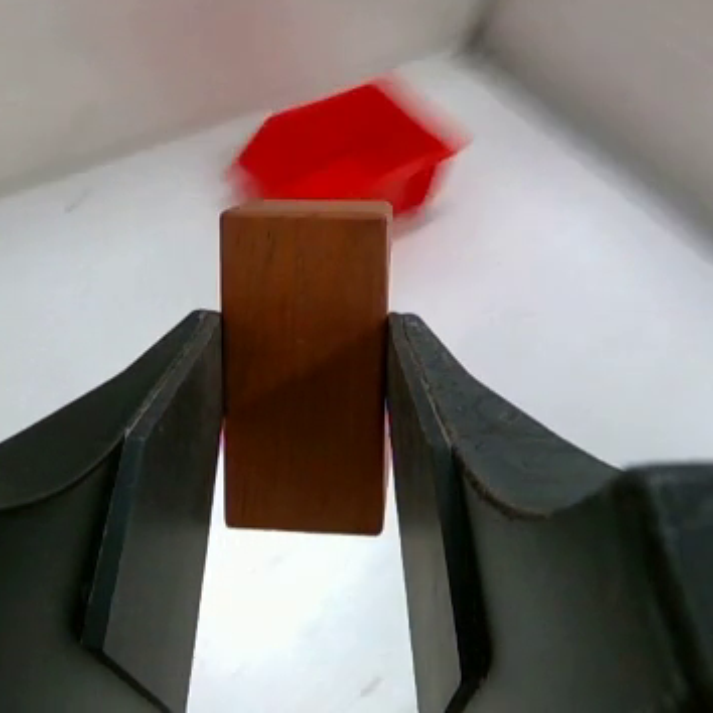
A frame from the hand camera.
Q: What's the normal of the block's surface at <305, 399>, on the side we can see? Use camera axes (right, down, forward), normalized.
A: [-0.07, 0.28, -0.96]
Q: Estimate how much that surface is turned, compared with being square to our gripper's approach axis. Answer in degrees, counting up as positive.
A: 43
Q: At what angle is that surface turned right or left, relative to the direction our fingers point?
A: 7 degrees left
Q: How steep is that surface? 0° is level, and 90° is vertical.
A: 52 degrees
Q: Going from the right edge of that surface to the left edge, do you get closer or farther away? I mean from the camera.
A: farther away
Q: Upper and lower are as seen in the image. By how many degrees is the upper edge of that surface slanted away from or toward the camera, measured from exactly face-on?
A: 20 degrees toward the camera
